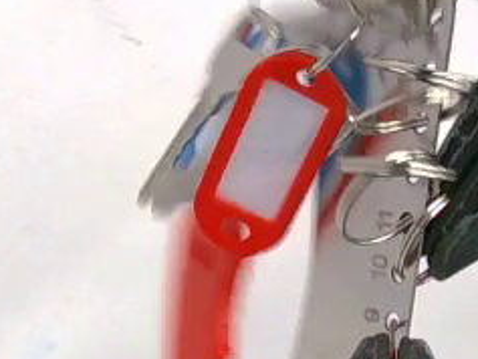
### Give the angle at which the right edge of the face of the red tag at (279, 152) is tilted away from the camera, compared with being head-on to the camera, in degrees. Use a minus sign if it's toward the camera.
-3

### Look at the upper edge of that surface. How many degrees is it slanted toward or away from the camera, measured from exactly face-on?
1° toward

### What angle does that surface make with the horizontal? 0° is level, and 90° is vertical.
43°

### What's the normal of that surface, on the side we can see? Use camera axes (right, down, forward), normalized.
x=-0.10, y=0.06, z=-0.99

